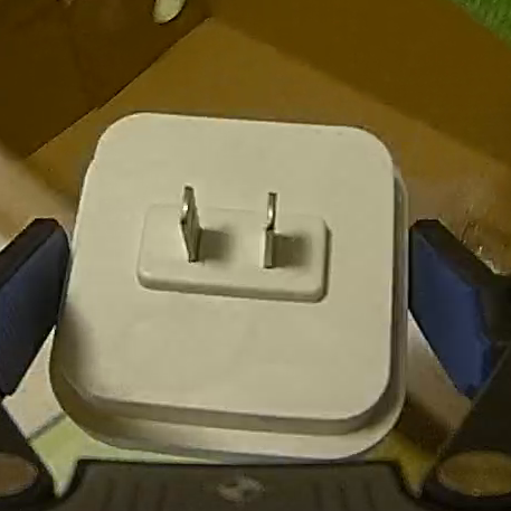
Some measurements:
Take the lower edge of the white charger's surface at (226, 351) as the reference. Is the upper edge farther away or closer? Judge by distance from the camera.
Farther away.

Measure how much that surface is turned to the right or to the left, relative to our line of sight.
3° left.

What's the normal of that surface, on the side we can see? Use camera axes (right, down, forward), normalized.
x=-0.02, y=-0.41, z=-0.91

